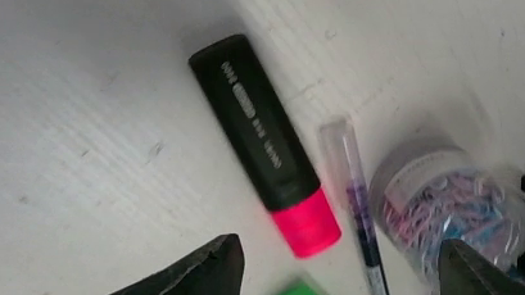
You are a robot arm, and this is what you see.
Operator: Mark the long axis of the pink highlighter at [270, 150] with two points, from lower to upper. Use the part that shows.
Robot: [319, 252] and [218, 42]
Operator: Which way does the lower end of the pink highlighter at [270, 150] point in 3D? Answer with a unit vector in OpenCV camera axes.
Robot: [0.40, 0.82, 0.41]
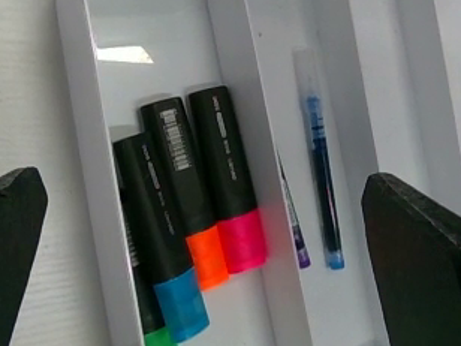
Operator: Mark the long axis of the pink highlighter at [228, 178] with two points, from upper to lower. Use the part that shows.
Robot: [207, 88] and [250, 269]
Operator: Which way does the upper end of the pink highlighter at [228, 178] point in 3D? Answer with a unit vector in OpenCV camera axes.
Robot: [-0.23, -0.96, -0.13]
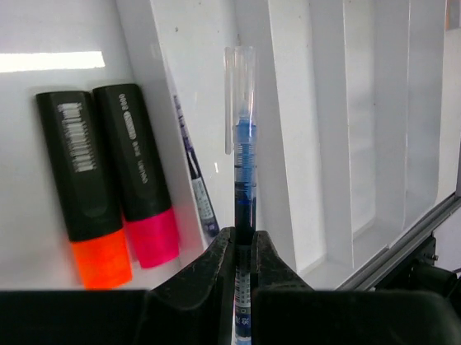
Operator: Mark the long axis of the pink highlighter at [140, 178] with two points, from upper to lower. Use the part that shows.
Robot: [120, 84] and [160, 265]
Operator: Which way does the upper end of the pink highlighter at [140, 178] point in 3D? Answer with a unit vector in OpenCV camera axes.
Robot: [-0.13, -0.97, -0.20]
